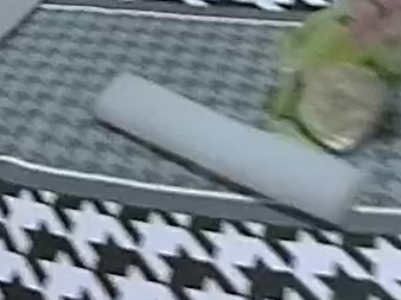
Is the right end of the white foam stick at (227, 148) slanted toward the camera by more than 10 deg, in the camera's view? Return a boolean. True
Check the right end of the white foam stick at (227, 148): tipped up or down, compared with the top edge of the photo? Down
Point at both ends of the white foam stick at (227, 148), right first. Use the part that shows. (355, 201) and (102, 90)
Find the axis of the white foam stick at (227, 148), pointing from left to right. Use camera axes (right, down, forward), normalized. (0.78, 0.36, -0.52)
